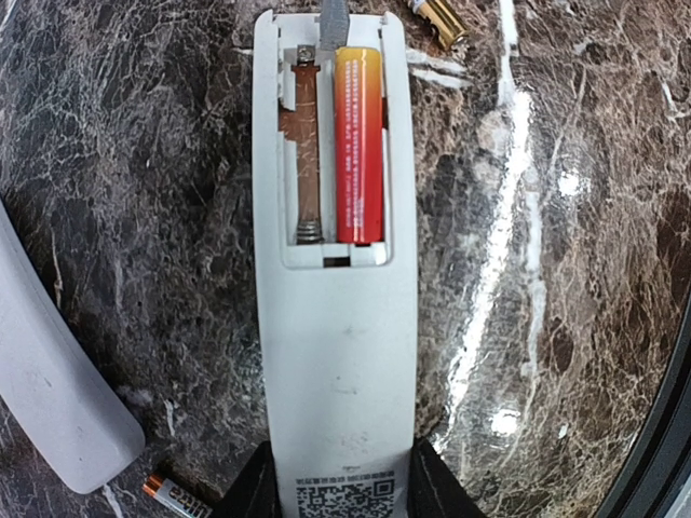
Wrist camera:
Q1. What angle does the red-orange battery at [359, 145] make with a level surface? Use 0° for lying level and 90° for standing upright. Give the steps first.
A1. Ends: lower [361, 244]; upper [356, 47]
Axis, upper to lower (right, down, forward): [0.02, 0.98, 0.18]
Up: [-0.05, 0.08, -1.00]
Result: 6°.

